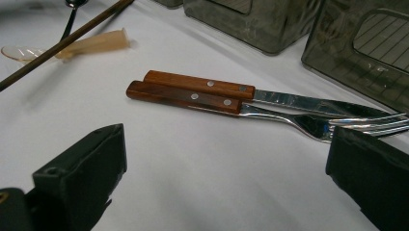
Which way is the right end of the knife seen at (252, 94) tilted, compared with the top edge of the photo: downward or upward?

Down

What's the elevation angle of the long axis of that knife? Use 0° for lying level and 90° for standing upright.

3 degrees

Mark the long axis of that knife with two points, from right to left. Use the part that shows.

(388, 117) and (144, 75)

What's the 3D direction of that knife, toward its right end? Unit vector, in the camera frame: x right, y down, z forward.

x=0.96, y=0.19, z=-0.18

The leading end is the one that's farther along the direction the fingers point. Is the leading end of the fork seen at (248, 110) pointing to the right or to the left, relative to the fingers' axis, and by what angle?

75 degrees left

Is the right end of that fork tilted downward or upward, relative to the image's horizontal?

Down

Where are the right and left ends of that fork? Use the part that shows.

(405, 141) and (127, 86)

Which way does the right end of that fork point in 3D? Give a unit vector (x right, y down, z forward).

x=0.96, y=0.20, z=-0.20

